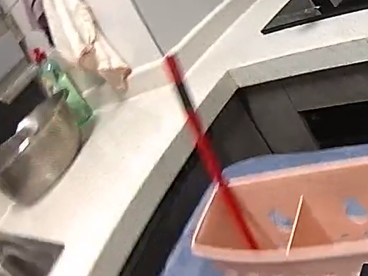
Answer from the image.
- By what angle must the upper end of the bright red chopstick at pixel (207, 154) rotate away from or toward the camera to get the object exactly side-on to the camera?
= Turn it away from the camera by 9°
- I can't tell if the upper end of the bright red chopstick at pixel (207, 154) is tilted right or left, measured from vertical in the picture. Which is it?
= Left
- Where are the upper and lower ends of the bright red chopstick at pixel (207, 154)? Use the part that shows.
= (168, 54) and (254, 250)
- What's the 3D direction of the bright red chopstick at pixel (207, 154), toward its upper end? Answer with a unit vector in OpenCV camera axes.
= (-0.42, -0.90, -0.09)
